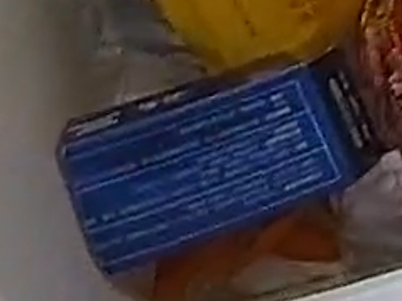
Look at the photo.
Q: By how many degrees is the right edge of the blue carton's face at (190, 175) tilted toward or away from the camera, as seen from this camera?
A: 1° toward
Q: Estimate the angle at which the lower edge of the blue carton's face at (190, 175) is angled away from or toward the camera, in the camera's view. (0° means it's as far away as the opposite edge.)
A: 5° away
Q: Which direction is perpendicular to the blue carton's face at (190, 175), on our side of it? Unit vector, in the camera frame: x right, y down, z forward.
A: (0.00, 0.06, -1.00)
